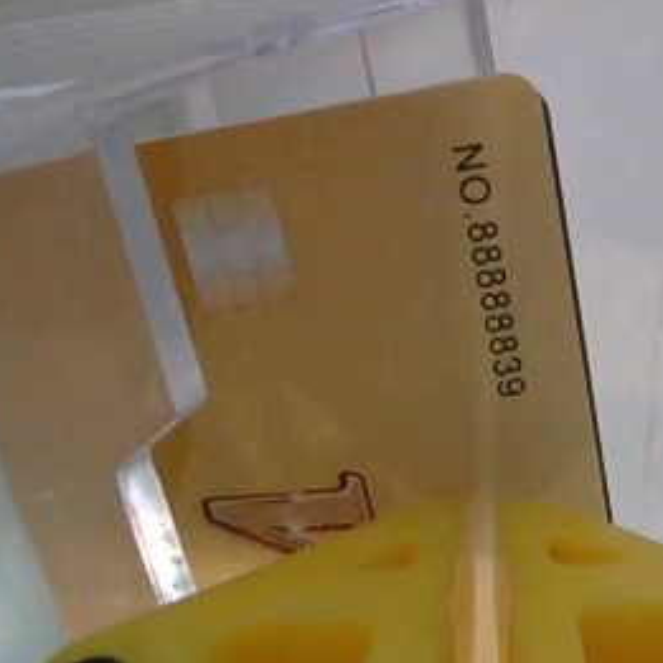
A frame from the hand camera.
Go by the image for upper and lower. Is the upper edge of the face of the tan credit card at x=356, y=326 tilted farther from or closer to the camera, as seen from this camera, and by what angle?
26° closer to the camera.
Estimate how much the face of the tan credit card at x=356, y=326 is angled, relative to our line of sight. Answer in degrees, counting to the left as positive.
6
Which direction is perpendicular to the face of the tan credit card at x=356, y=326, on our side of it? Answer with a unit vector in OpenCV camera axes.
(-0.12, 0.44, -0.89)
